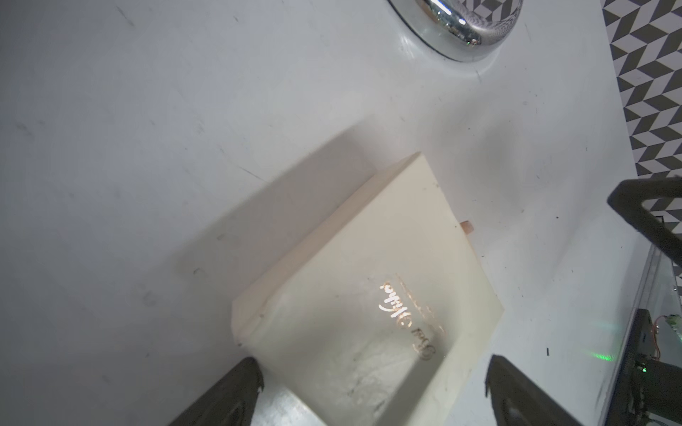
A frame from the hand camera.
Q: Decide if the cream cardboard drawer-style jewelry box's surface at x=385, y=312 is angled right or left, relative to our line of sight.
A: Right
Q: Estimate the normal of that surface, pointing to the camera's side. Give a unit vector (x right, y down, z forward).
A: x=0.45, y=-0.13, z=-0.89
